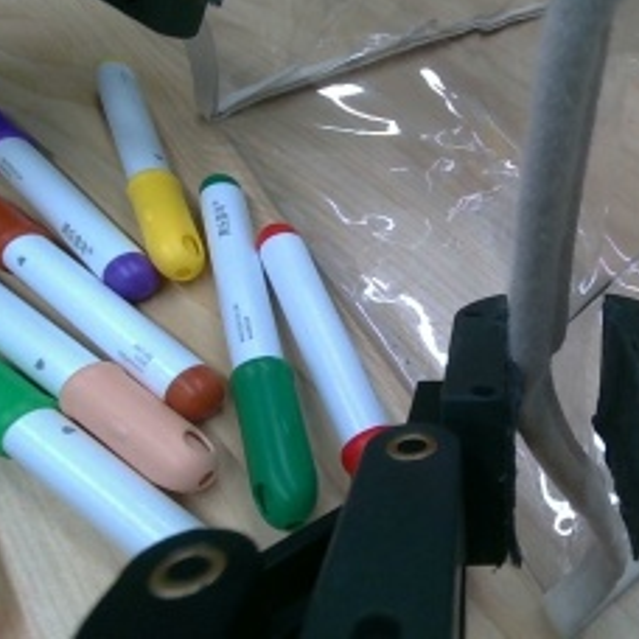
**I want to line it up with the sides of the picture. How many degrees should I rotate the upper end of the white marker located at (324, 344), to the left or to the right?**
turn it to the right by 23 degrees

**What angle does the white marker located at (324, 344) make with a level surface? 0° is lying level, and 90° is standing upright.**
0 degrees

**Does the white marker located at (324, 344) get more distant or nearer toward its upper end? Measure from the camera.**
more distant

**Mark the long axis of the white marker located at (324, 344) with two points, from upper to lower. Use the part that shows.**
(273, 224) and (374, 461)

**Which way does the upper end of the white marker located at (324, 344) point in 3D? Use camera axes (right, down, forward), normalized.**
x=-0.30, y=-0.73, z=0.62

